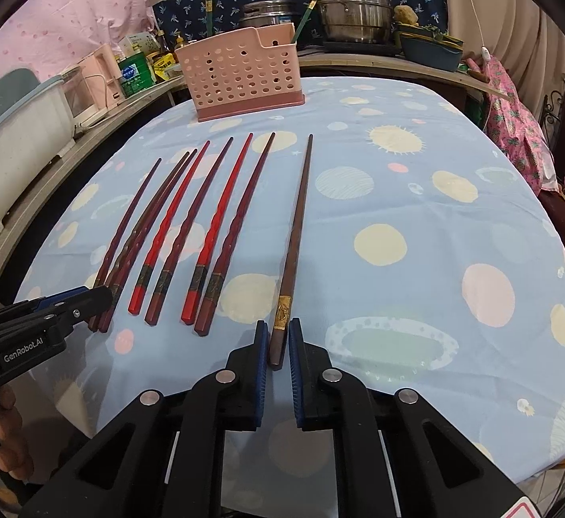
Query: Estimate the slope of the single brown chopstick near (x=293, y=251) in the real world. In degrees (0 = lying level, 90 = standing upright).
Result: 1°
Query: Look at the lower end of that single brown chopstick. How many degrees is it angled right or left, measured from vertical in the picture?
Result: Left by 9°
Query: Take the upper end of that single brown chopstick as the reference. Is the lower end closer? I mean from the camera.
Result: Yes
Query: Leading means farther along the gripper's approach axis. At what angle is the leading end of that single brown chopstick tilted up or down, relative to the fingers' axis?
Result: Up by 41°
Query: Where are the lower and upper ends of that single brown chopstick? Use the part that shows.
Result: (x=273, y=369) and (x=310, y=134)
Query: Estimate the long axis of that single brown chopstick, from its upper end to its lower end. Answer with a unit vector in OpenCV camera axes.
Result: [-0.15, 0.80, -0.58]
